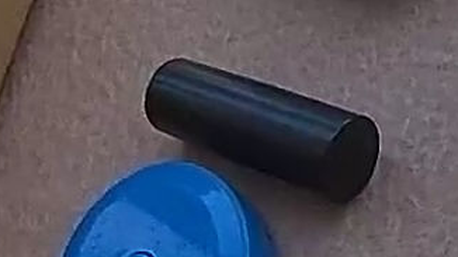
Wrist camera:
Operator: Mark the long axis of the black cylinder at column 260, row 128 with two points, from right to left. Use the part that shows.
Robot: column 374, row 171 and column 147, row 85
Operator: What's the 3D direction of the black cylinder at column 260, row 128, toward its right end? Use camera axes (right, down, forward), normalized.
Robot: (0.70, 0.28, -0.66)
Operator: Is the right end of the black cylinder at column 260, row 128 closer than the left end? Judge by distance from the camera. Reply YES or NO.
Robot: YES
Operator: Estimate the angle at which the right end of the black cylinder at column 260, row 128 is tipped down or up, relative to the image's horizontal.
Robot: 21 degrees down
